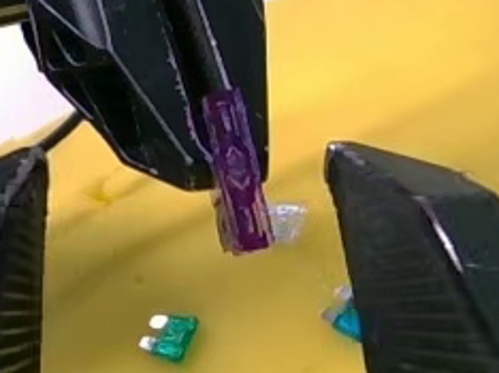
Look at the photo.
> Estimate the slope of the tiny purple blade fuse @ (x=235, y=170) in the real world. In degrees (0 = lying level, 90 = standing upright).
28 degrees
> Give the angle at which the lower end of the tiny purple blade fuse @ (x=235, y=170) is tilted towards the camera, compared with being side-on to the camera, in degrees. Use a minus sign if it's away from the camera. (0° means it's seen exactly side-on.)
19
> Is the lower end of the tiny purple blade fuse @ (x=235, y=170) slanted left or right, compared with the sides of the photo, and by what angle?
Right by 10 degrees
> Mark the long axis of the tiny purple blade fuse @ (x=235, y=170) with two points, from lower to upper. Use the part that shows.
(x=249, y=251) and (x=221, y=91)
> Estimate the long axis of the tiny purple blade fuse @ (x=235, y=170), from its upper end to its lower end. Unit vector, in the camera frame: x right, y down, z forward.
[0.16, 0.94, -0.30]
